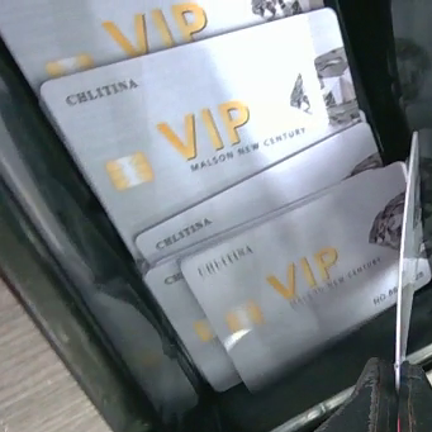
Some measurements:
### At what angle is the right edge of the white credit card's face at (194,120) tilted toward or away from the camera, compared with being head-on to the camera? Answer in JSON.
{"direction": "away", "degrees": 3}

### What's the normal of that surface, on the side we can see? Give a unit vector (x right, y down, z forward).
x=0.09, y=0.17, z=-0.98

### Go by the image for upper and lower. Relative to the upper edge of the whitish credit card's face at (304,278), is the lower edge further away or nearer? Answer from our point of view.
Further away.

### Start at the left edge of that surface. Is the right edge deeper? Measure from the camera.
Yes.

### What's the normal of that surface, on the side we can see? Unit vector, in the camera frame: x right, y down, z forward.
x=0.08, y=0.16, z=-0.98

